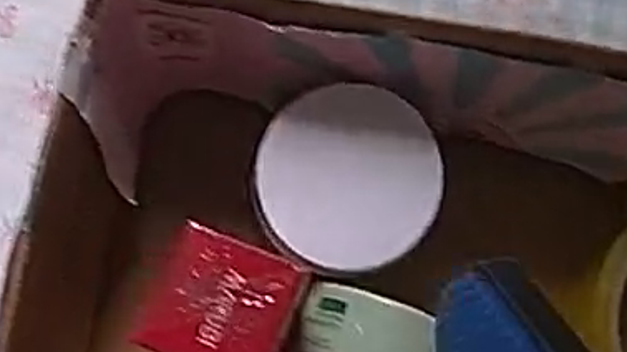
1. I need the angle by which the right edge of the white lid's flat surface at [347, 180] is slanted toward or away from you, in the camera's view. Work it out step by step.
Normal (right, down, forward): [0.10, -0.20, -0.98]
Result: 8° away from me
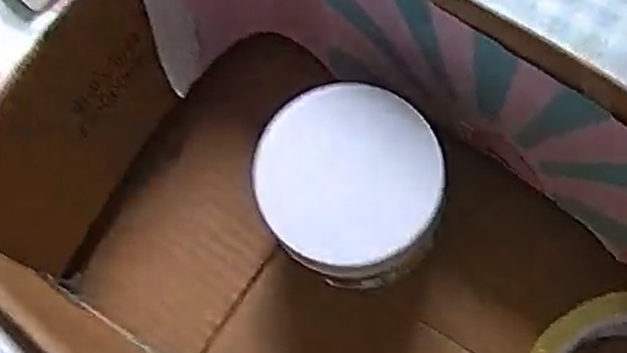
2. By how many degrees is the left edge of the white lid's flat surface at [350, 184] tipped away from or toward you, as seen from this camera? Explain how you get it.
Normal (right, down, forward): [-0.14, -0.32, -0.94]
Result: 6° away from me
